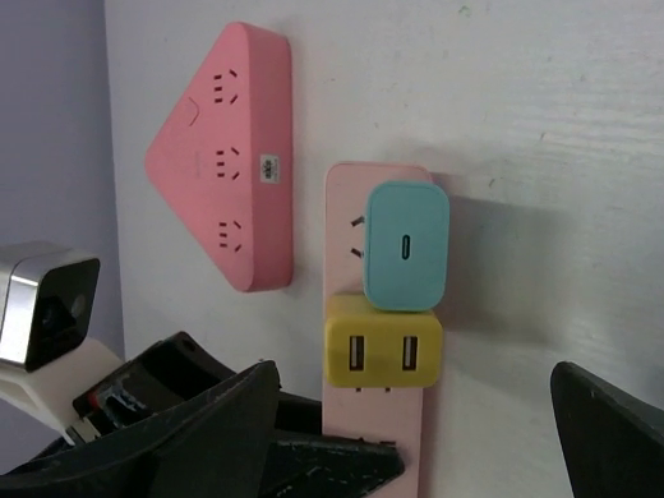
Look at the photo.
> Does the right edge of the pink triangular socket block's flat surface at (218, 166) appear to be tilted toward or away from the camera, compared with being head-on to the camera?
toward
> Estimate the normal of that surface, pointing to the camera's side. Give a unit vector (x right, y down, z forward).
[-0.69, 0.06, -0.72]
